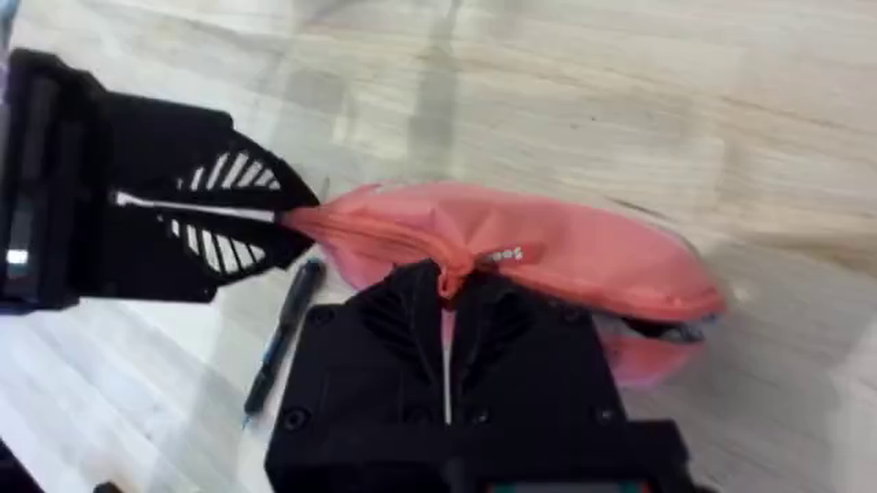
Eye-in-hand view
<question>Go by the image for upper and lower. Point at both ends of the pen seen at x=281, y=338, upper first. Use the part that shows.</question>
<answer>x=315, y=258 and x=244, y=426</answer>
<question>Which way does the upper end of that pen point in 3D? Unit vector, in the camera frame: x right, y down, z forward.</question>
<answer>(0.41, -0.90, -0.15)</answer>
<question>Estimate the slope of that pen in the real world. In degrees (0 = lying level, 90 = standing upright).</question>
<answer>0 degrees</answer>
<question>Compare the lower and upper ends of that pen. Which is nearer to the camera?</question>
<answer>the upper end</answer>
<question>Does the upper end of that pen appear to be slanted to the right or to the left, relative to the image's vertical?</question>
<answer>to the right</answer>
